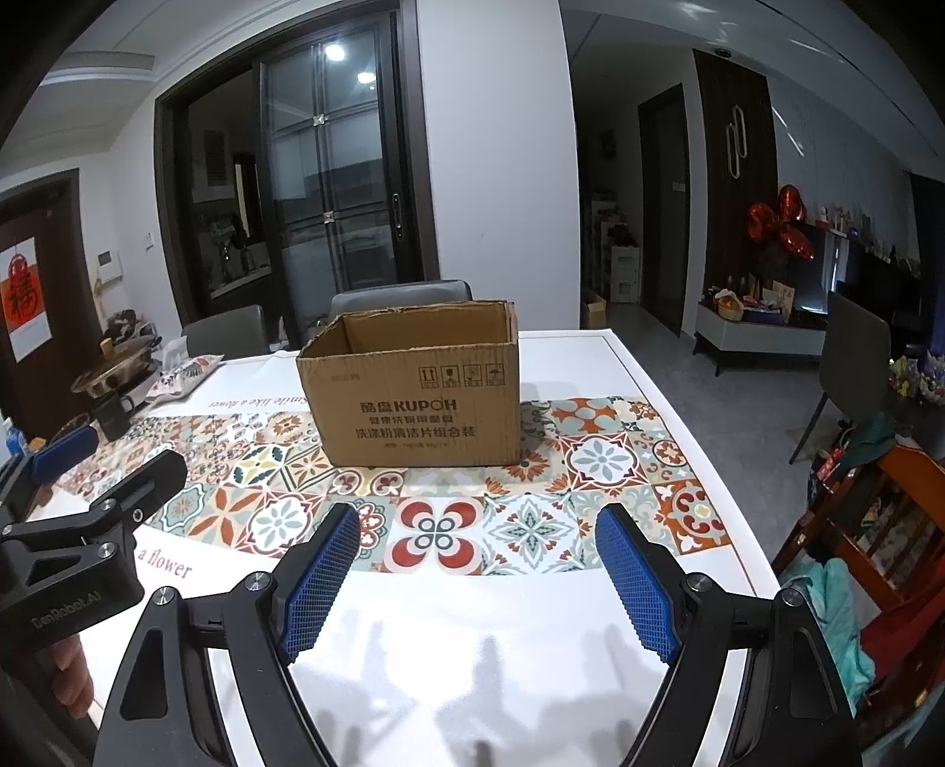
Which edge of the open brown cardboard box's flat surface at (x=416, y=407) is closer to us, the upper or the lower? Upper
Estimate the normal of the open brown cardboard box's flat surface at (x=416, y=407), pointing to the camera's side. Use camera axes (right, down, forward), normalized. (-0.06, 0.50, -0.86)
